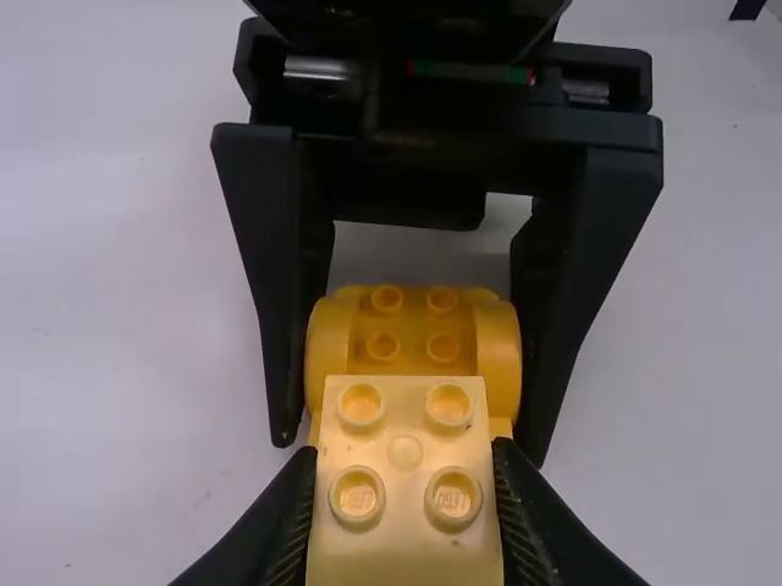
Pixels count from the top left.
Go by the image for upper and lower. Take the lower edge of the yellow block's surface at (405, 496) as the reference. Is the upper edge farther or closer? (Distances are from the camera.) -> farther
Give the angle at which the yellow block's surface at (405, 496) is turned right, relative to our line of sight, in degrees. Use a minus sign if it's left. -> 1
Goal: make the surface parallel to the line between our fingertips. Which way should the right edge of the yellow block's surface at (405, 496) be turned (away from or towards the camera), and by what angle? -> turn it towards the camera by 1 degree
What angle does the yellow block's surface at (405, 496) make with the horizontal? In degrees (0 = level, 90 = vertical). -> 3 degrees
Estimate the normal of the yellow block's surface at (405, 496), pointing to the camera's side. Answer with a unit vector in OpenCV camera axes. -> (0.00, -0.56, -0.83)
